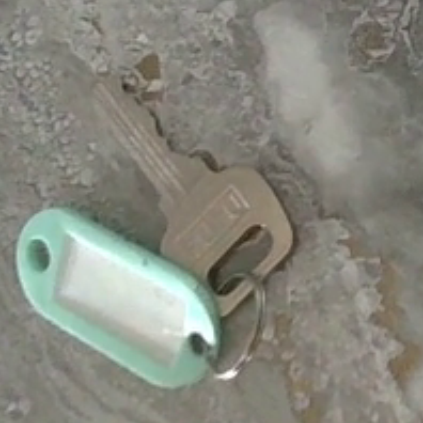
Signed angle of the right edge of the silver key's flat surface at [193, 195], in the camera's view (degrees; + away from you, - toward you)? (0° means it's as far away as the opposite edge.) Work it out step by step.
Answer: Normal (right, down, forward): [-0.53, -0.11, -0.84]
Result: -34
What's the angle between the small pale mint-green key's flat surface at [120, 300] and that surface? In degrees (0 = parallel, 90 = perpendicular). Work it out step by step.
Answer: Normal (right, down, forward): [-0.57, 0.08, -0.82]
Other normal: [-0.53, -0.11, -0.84]
Result: 11°
